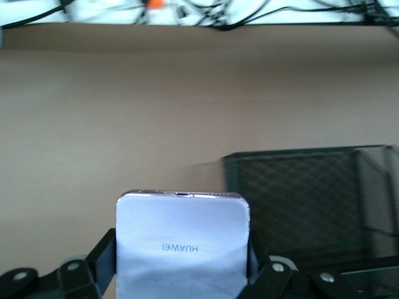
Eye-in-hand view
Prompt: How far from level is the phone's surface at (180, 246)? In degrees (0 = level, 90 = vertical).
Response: 11 degrees

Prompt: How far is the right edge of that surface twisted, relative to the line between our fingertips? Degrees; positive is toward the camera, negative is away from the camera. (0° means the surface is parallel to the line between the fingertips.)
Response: 2

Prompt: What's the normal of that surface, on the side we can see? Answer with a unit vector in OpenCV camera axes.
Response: [-0.04, 0.03, -1.00]

